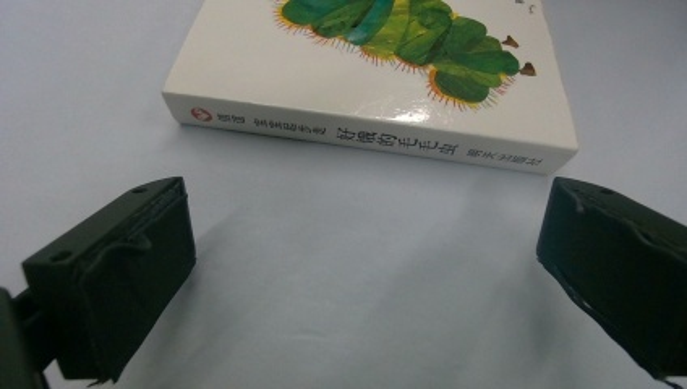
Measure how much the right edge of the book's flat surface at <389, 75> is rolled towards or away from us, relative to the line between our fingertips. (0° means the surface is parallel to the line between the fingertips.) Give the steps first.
Normal (right, down, forward): [0.08, -0.41, -0.91]
Line between the fingertips: [1.00, 0.00, 0.00]
Result: away by 5 degrees
